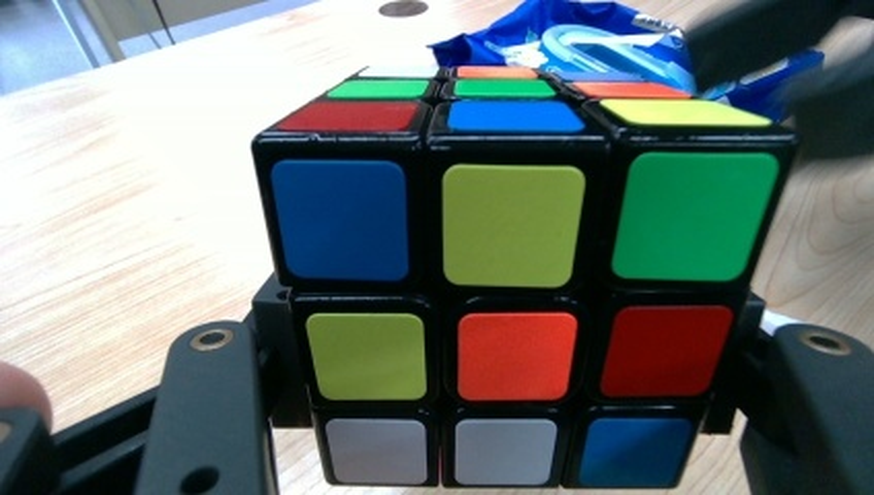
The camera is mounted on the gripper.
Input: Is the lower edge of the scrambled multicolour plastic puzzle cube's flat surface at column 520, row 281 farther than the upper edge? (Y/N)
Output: Y
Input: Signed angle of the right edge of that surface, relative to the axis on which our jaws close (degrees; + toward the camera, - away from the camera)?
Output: 3
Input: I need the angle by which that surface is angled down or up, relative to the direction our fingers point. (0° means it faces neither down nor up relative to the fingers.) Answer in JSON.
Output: {"direction": "down", "degrees": 7}
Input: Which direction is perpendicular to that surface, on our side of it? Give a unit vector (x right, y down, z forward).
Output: (-0.05, 0.41, -0.91)
